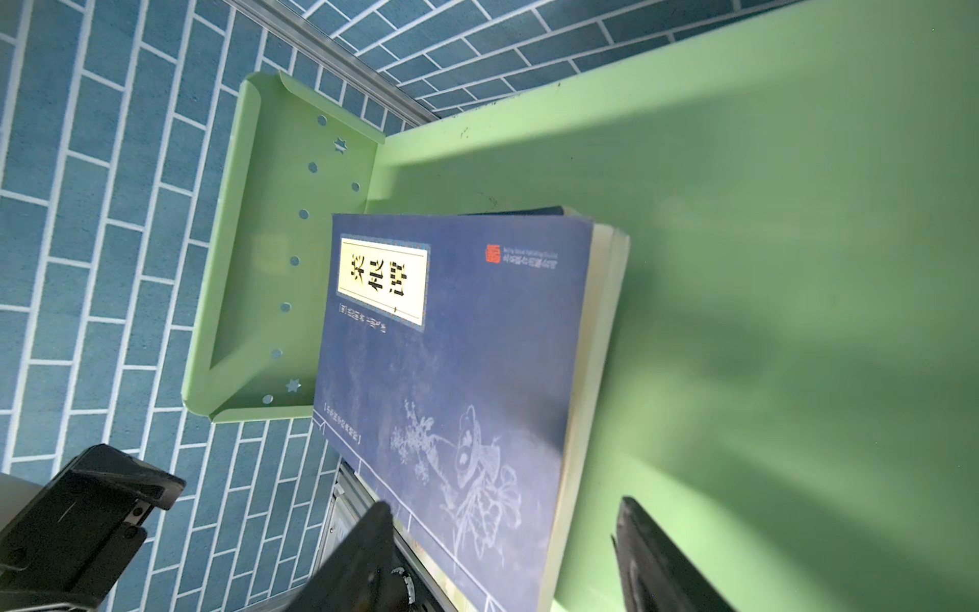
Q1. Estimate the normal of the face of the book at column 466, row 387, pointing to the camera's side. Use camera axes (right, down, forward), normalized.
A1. (-0.71, -0.07, -0.70)

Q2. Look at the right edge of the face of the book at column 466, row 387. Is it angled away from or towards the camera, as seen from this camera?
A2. Towards

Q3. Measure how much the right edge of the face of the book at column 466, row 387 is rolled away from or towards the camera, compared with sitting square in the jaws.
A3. 44° towards

